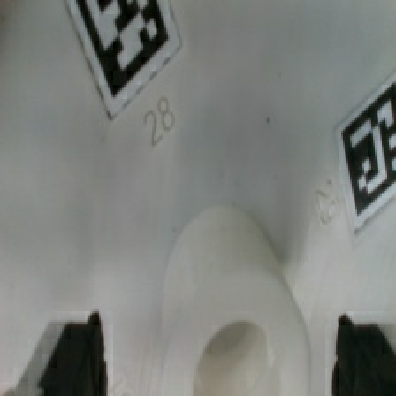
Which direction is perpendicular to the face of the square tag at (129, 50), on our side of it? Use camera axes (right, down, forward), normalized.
(0.10, 0.33, -0.94)

